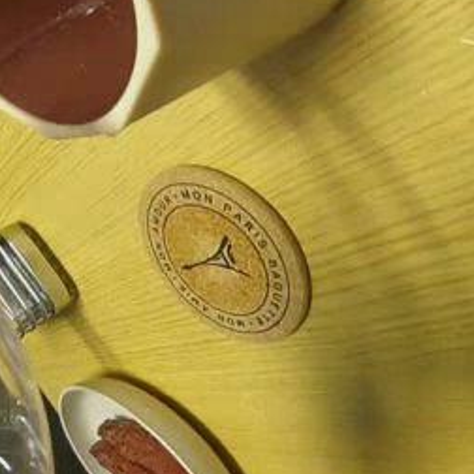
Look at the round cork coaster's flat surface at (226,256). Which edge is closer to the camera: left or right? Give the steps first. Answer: Normal (right, down, forward): x=-0.58, y=0.50, z=-0.64
Result: Right
